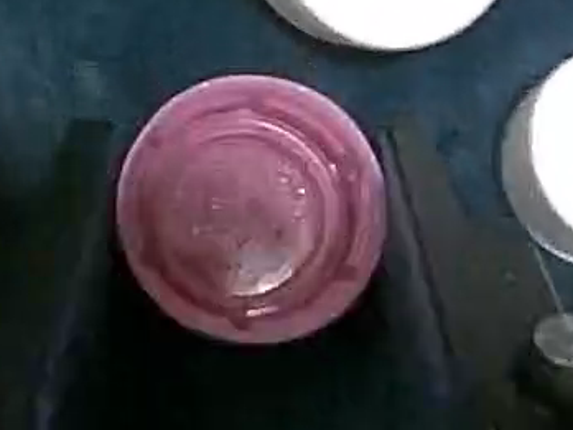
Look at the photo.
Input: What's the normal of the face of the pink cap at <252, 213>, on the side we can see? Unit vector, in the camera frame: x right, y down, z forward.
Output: x=0.08, y=-0.08, z=-0.99
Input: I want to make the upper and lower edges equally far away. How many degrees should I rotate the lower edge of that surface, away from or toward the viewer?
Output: turn it away from the viewer by 4°
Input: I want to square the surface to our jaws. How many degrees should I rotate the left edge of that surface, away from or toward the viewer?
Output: turn it away from the viewer by 3°
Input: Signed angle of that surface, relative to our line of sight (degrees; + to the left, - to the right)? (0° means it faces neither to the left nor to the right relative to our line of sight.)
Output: -3
